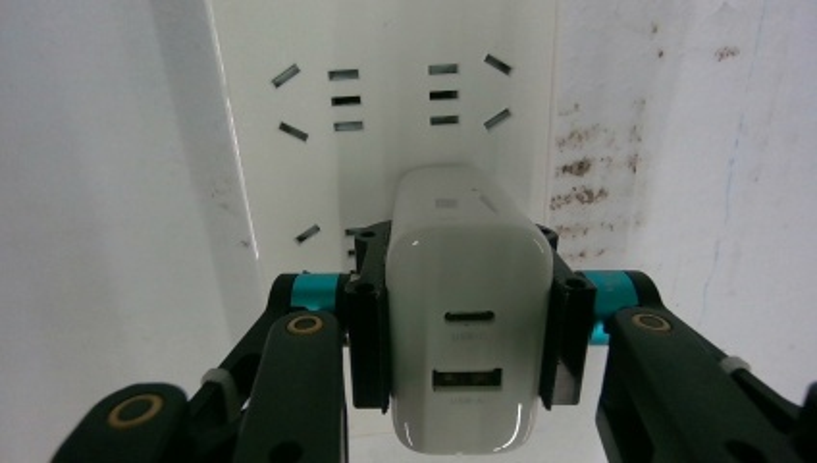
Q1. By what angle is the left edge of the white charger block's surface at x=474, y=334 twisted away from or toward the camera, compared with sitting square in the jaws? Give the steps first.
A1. Normal (right, down, forward): x=0.05, y=0.31, z=-0.95
Line between the fingertips: x=1.00, y=0.01, z=0.01
Result: 3 deg toward

